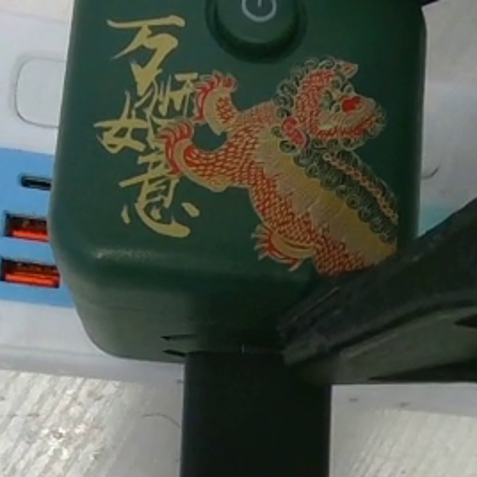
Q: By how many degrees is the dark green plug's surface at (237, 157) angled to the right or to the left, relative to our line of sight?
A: 2 degrees to the right
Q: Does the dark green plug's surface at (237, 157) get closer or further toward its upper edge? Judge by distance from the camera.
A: Further
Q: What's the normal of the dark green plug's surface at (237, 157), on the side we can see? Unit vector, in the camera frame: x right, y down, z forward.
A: x=0.03, y=-0.35, z=-0.94
